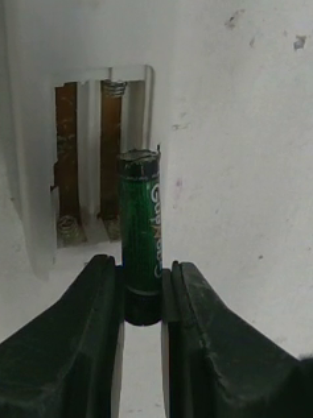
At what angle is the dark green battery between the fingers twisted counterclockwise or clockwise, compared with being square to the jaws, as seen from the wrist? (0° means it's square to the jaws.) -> 2° counterclockwise
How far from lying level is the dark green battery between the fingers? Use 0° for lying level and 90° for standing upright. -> 19°
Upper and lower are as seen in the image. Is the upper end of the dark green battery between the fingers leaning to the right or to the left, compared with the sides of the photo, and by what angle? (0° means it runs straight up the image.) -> 3° to the left
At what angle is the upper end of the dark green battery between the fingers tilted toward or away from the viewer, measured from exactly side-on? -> 24° toward the viewer
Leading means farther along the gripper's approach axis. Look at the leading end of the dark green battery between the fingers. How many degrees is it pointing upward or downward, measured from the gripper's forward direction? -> 59° upward
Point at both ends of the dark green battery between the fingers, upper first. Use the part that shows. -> <137, 149> and <145, 326>
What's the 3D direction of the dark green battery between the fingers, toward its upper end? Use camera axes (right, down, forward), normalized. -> (-0.03, -0.94, -0.35)
